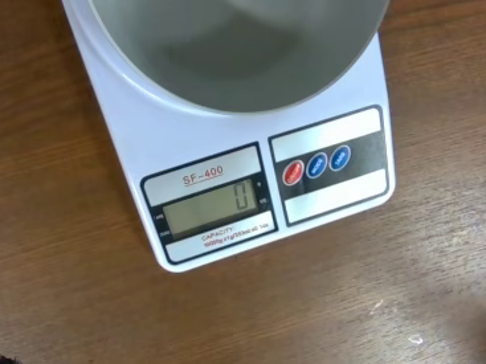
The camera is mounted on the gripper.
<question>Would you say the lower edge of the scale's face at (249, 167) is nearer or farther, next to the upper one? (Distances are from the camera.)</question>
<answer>Farther</answer>
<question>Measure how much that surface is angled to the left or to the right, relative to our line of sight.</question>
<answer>14° right</answer>
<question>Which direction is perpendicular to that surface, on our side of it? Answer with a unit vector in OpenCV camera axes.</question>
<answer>[0.22, 0.24, -0.95]</answer>
